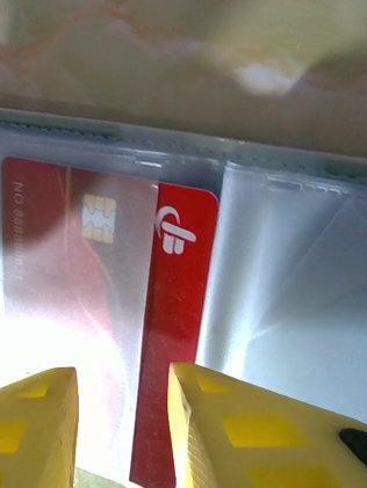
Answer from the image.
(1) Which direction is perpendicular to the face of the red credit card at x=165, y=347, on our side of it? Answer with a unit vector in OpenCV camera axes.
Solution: [-0.37, 0.35, -0.86]
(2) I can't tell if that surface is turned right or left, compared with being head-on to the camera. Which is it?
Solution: Left.
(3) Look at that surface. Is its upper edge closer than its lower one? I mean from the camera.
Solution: Yep.
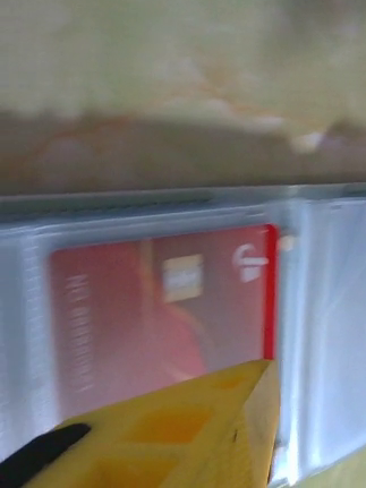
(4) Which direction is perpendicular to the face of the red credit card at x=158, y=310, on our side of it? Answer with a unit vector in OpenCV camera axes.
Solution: [0.35, 0.25, -0.90]
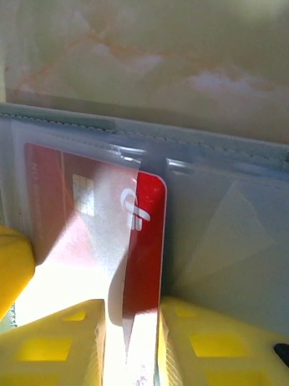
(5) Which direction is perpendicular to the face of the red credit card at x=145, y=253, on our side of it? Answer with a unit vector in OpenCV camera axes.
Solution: [-0.61, 0.22, -0.76]
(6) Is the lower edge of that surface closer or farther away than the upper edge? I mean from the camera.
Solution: Farther away.
